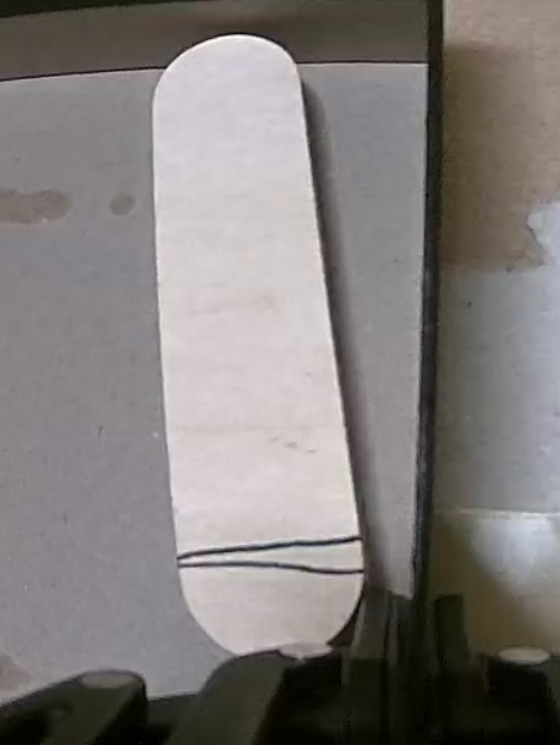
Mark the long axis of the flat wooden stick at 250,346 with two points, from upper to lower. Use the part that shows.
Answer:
230,37 and 283,655
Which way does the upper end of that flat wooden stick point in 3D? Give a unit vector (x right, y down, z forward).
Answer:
x=-0.09, y=-0.93, z=0.34
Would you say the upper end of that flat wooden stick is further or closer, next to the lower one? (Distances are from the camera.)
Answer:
further
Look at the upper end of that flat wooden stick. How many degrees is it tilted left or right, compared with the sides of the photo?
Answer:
left by 5°
